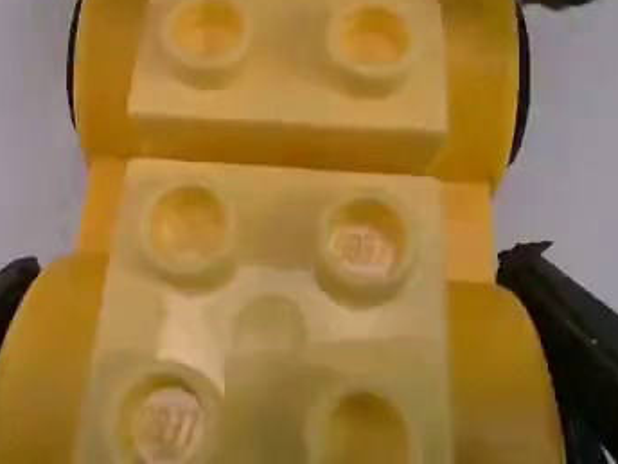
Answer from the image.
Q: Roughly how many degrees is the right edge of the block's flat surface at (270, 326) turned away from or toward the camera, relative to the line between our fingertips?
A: 0°
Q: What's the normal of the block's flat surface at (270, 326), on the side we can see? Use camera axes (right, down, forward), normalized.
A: [0.04, -0.24, -0.97]
